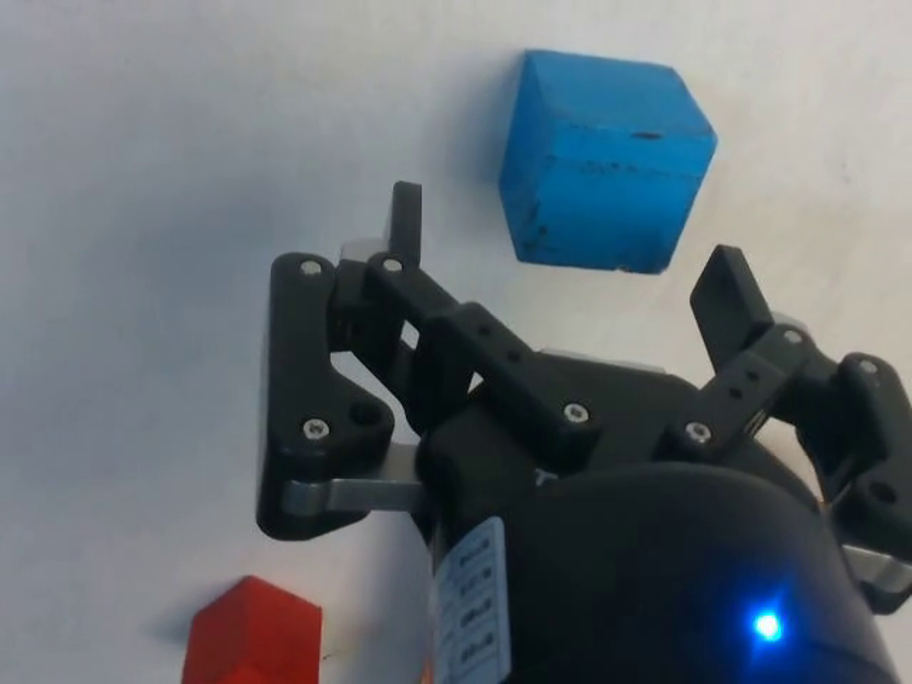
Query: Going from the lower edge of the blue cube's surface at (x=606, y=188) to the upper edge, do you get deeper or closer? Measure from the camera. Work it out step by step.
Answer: Normal (right, down, forward): x=0.06, y=0.63, z=-0.78
Result: closer
